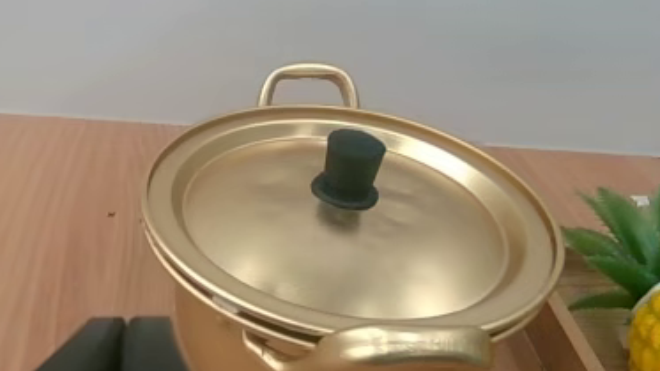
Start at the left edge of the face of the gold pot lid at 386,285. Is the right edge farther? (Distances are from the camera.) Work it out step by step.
Normal (right, down, forward): (0.13, -0.85, -0.51)
Result: Yes.

